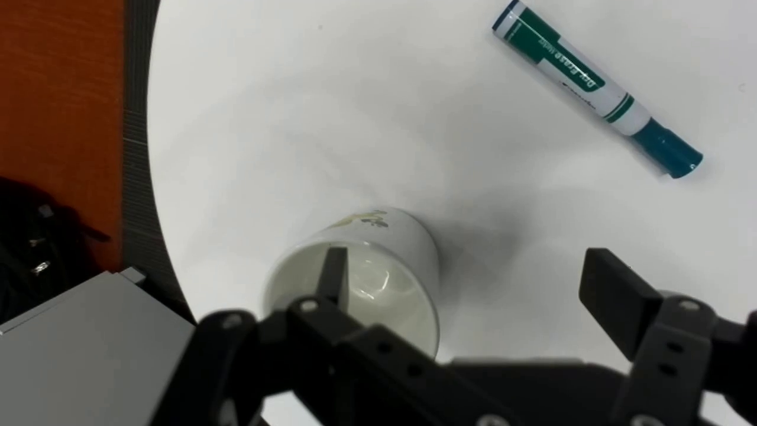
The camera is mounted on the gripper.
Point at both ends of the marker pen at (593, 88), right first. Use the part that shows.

(691, 170) and (503, 11)

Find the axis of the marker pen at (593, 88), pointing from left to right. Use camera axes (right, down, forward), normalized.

(0.78, 0.62, 0.06)

